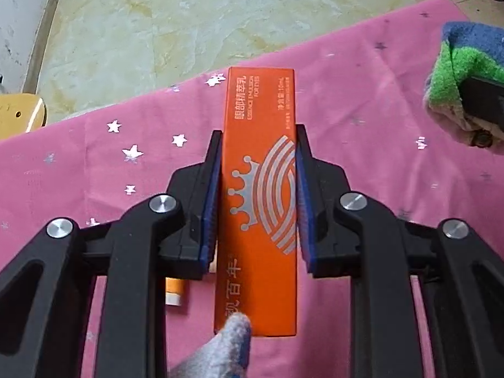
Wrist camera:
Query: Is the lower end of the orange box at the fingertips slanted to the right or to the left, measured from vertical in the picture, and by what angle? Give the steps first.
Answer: Ends: lower column 259, row 336; upper column 257, row 67
Result: 0°
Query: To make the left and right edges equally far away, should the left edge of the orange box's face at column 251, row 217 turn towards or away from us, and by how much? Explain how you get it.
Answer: Normal (right, down, forward): x=0.00, y=-0.14, z=-0.99
Result: 0°
